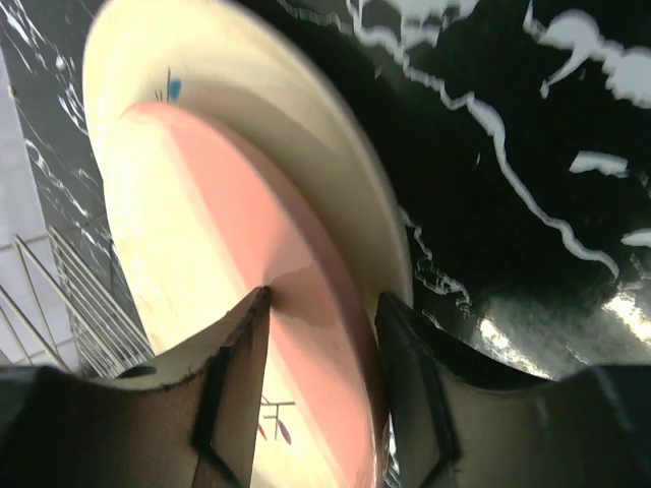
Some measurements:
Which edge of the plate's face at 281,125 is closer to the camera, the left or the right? The right edge
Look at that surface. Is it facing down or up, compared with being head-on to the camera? Down
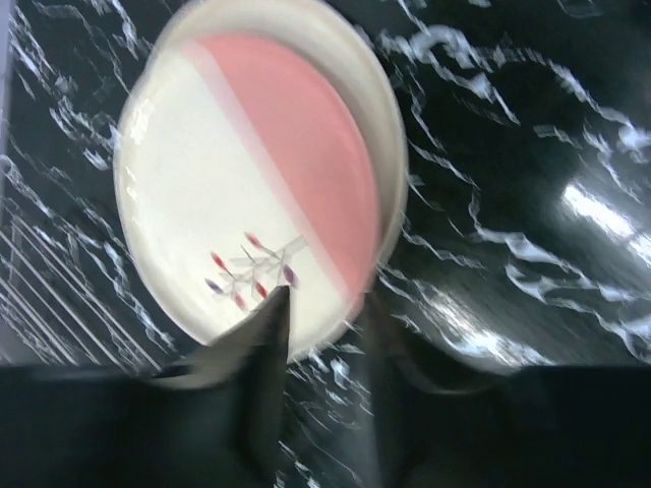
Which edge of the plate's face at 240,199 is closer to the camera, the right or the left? The right edge
